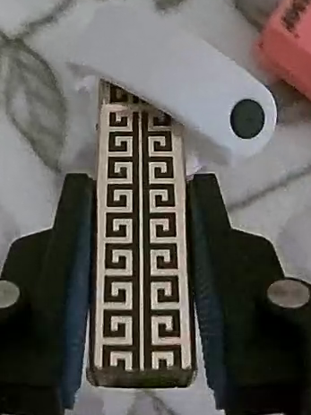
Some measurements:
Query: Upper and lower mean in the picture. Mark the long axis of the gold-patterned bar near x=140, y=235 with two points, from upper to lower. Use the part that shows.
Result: x=141, y=80 and x=138, y=388
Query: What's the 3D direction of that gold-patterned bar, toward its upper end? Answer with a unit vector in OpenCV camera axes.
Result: (-0.01, -0.82, 0.58)
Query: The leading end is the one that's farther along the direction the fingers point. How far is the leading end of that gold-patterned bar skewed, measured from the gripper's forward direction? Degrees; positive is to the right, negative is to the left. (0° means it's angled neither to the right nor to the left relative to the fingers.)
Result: 1
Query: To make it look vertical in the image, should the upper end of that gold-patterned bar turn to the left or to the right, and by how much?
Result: Turn it left by 1°.
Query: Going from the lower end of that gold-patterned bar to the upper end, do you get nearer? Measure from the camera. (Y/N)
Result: N
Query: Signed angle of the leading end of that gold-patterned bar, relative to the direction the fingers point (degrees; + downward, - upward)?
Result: -23
